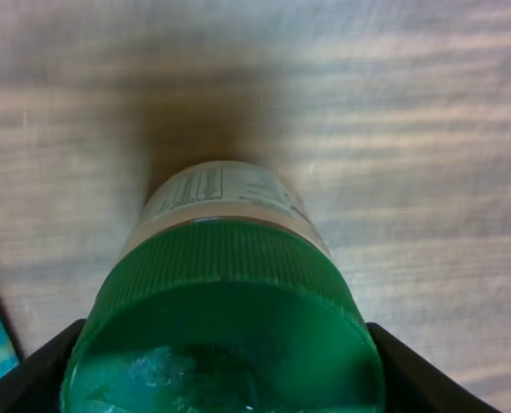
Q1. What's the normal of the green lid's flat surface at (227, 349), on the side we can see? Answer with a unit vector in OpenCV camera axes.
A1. (0.09, 0.22, -0.97)

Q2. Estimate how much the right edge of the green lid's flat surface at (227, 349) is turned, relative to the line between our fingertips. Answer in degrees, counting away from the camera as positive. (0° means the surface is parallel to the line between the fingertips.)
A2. 3

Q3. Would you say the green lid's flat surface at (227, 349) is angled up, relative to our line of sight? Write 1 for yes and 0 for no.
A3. 0

